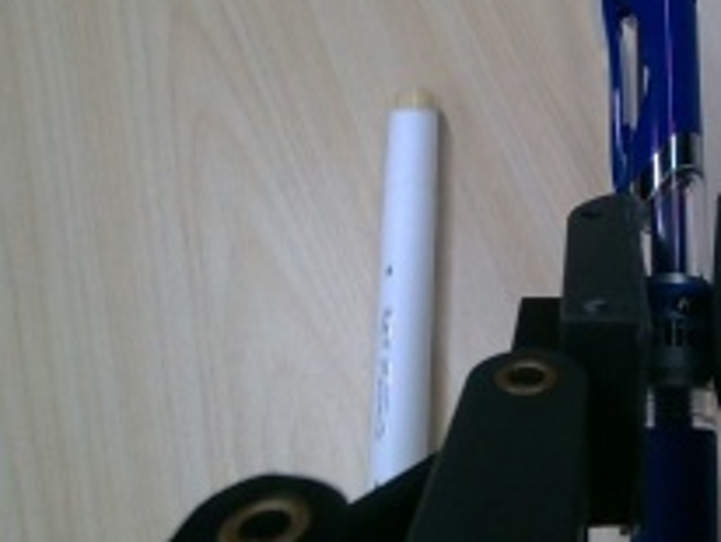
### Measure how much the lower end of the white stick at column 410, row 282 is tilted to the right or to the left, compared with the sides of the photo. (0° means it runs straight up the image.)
Left by 2°

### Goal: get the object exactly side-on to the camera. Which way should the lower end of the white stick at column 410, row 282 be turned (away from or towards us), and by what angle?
Turn it away from us by 21°

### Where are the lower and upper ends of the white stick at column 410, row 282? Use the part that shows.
column 402, row 483 and column 418, row 92

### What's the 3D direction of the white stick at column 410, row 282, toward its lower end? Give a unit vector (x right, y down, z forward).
x=-0.05, y=0.93, z=-0.35

